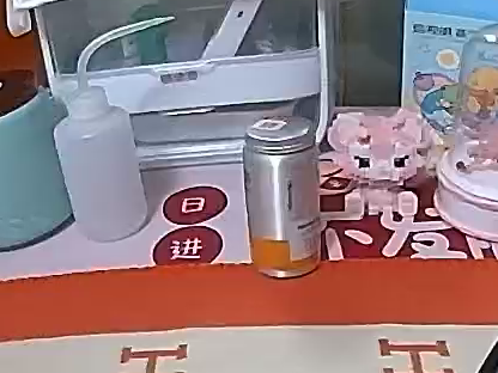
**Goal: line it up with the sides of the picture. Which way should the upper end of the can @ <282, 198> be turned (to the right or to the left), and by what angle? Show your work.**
Ends: upper <276, 118>; lower <288, 278>
Result: Turn it to the right by 4 degrees

